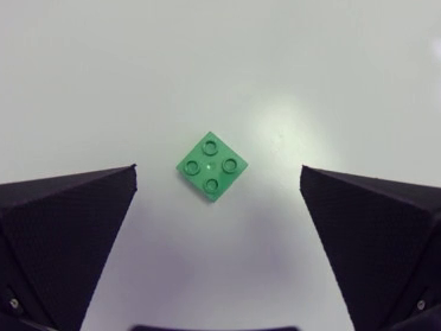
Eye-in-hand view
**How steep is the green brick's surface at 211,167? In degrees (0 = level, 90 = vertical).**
5 degrees

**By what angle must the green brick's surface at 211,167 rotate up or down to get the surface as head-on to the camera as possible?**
turn it 3 degrees down

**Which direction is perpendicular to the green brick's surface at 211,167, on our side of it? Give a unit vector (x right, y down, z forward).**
(0.04, -0.06, -1.00)

